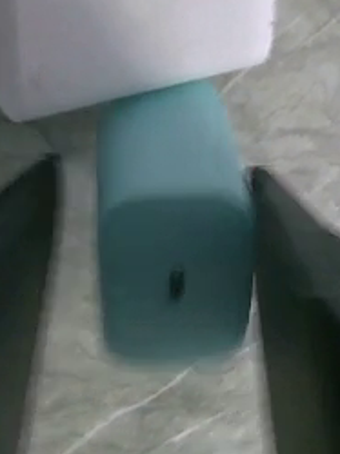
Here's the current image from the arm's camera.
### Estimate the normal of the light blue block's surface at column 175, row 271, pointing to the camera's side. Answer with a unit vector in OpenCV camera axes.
[0.17, 0.53, -0.83]

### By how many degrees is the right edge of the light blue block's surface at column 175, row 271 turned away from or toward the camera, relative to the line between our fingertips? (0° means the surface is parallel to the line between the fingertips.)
11° away from the camera.

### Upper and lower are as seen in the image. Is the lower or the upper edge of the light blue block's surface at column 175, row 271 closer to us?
The upper edge.

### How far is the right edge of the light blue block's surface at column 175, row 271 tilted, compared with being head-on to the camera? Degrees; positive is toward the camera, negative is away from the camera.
-13

